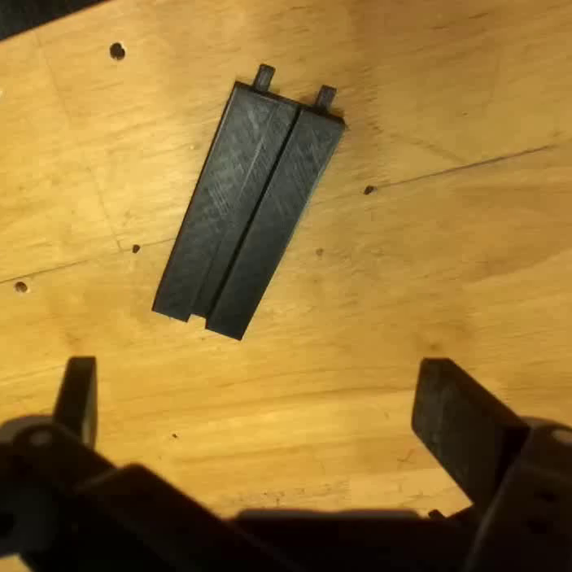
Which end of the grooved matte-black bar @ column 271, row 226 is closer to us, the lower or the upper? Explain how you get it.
Ends: upper column 324, row 109; lower column 222, row 335
Axis, lower to upper (right, down, forward): x=0.39, y=-0.81, z=-0.43
Result: Upper
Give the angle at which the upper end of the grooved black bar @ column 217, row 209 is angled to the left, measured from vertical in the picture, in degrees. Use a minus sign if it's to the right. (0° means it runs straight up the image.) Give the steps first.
Ends: upper column 267, row 92; lower column 171, row 318
Result: -23
